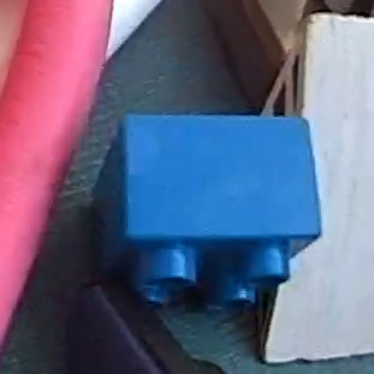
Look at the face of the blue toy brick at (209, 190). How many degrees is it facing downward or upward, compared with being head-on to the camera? 26° upward
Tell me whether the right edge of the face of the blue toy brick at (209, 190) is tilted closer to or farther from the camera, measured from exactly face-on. farther from the camera
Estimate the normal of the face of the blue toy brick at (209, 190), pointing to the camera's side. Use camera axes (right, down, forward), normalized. (0.27, -0.42, -0.86)
